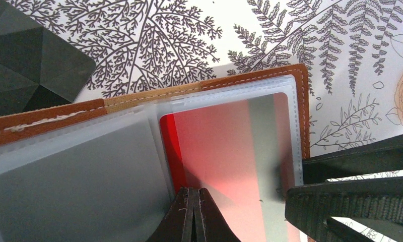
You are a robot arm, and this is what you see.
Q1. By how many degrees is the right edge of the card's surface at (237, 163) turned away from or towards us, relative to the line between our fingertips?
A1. away by 7 degrees

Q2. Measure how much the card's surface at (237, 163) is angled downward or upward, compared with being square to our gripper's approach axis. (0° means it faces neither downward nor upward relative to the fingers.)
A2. up by 13 degrees

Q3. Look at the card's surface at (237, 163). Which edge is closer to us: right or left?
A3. left

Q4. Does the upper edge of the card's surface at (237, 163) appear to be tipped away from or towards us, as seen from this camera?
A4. towards

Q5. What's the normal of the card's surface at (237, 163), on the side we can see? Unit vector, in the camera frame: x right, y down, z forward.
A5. x=0.15, y=0.21, z=-0.97

